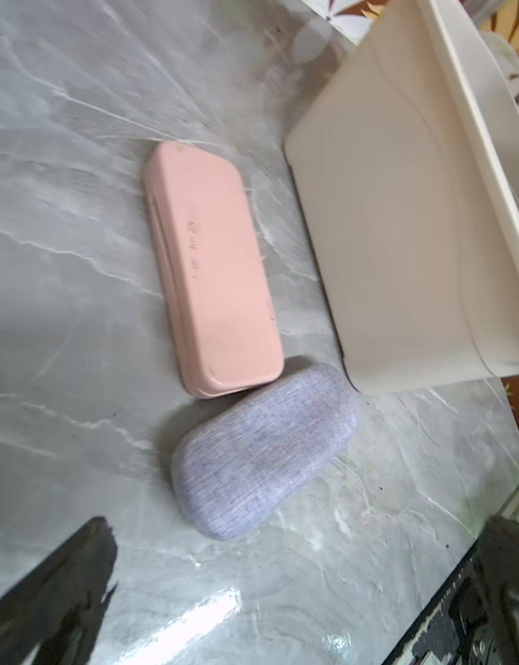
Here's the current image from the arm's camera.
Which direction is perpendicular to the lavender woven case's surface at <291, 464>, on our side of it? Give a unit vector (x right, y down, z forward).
(0.53, -0.48, -0.70)
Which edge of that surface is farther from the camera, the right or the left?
The right edge
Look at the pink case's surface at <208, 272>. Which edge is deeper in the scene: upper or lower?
The upper edge
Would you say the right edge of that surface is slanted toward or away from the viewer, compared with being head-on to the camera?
Away from the viewer
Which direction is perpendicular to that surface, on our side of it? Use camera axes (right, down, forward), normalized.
(0.62, -0.30, -0.73)
